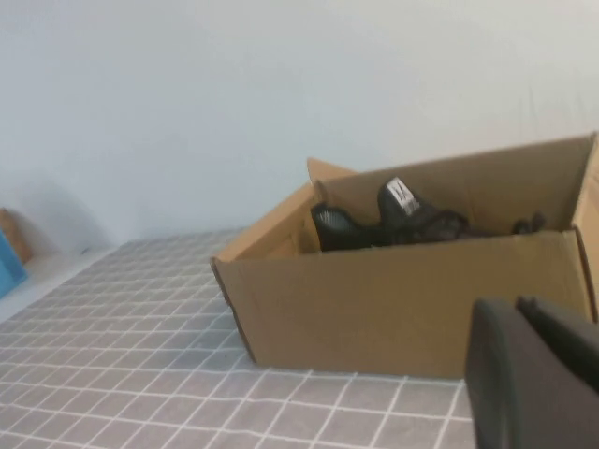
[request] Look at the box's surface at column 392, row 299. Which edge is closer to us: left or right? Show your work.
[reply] Normal (right, down, forward): x=-0.47, y=0.43, z=-0.77
Result: right
